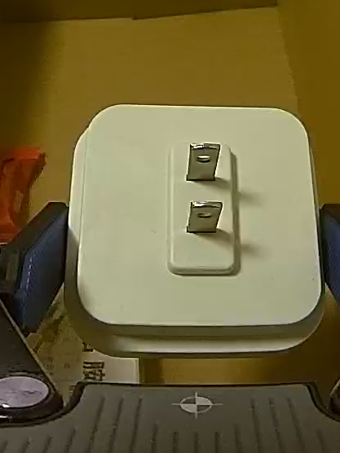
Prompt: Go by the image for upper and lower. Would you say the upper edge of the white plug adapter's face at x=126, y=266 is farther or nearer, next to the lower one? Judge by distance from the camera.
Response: farther

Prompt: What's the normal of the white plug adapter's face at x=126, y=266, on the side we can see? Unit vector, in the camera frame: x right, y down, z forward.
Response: [0.03, -0.33, -0.94]

